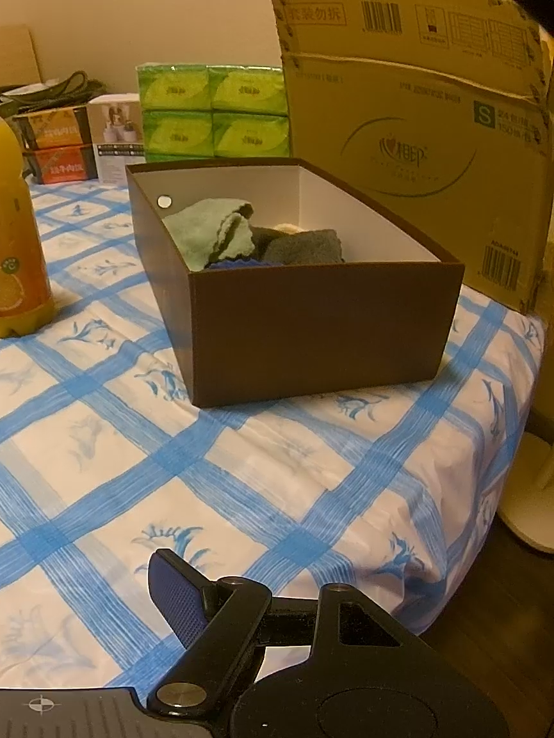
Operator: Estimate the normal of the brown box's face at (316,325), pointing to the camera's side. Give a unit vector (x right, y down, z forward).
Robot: x=0.34, y=0.59, z=-0.73
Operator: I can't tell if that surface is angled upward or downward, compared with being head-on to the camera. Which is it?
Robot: downward
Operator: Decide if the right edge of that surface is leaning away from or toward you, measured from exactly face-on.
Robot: away from me
